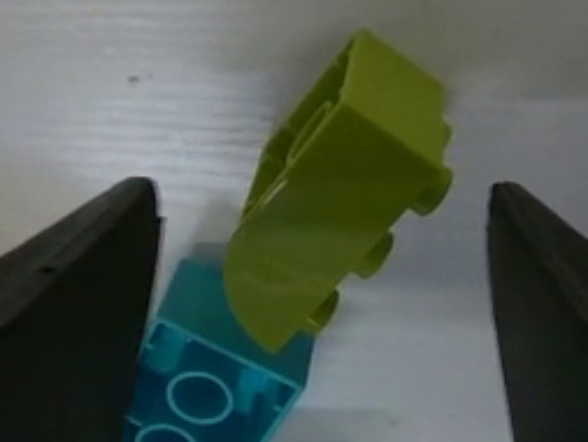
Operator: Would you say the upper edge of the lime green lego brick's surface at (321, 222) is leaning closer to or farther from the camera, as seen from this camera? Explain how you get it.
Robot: Normal (right, down, forward): (-0.19, 0.55, -0.81)
Result: closer
